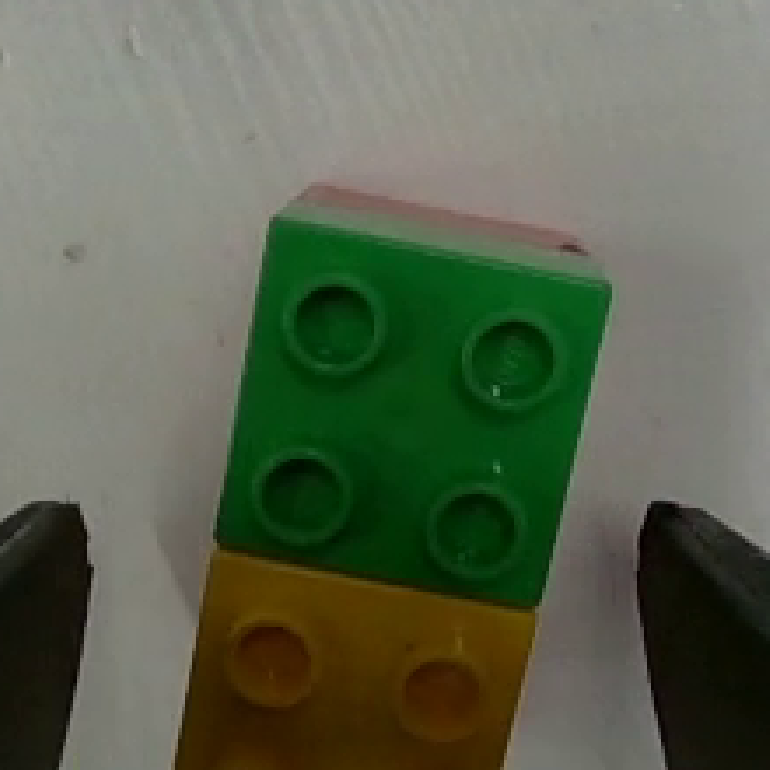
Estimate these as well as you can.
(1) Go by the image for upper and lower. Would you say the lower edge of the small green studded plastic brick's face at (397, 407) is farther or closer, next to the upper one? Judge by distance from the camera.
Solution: Farther
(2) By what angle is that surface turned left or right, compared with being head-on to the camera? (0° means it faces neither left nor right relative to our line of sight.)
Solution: 1° right
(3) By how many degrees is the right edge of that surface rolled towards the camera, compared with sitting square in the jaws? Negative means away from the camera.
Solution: 0
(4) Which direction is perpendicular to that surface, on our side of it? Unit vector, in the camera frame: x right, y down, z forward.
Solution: (0.01, 0.14, -0.99)
